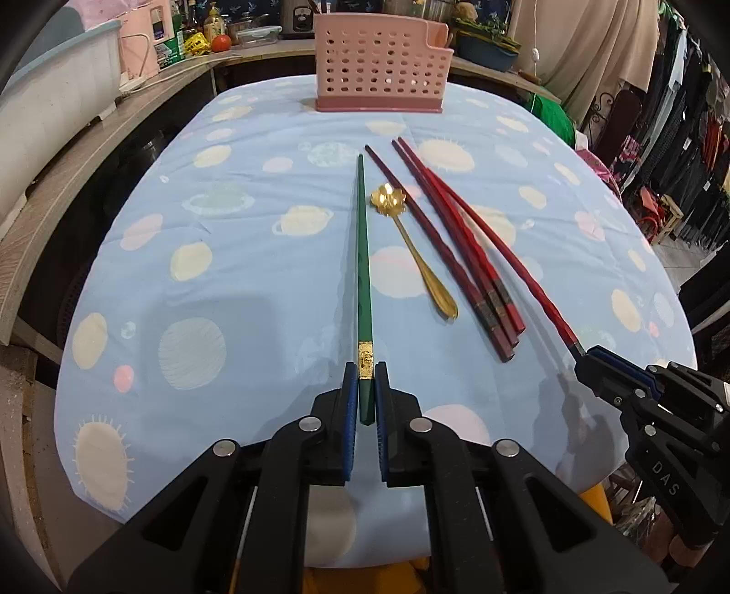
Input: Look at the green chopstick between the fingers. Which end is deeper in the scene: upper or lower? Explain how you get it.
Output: Ends: upper (360,153); lower (367,424)
Axis, lower to upper (right, down, forward): [-0.02, -0.79, 0.61]
Result: The upper end.
